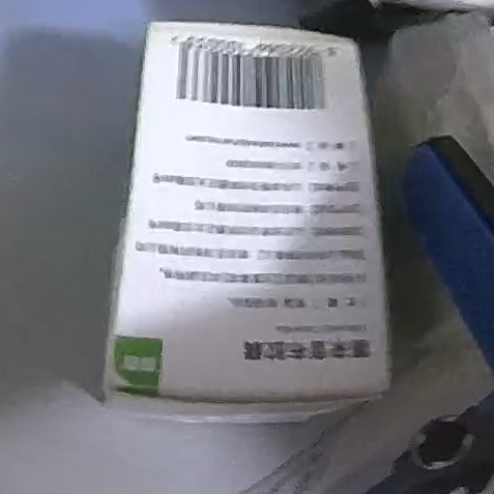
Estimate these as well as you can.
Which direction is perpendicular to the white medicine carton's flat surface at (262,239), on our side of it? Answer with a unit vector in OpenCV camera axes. x=0.18, y=-0.33, z=-0.93
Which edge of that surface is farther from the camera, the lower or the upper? Upper.
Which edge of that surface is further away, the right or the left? Right.
